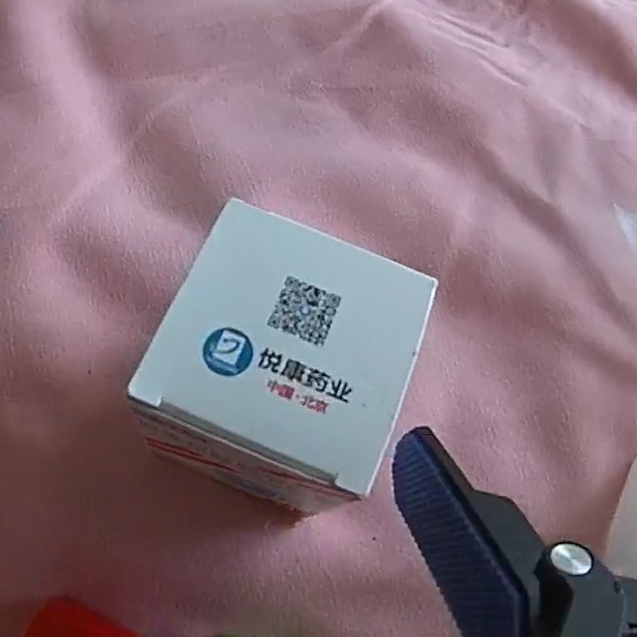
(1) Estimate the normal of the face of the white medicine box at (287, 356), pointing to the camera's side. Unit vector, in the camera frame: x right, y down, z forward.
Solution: (0.18, -0.36, -0.92)
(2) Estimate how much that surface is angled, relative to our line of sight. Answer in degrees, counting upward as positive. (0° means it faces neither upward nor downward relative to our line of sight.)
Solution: 18
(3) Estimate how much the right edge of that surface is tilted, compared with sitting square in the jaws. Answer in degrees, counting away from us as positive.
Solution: -3
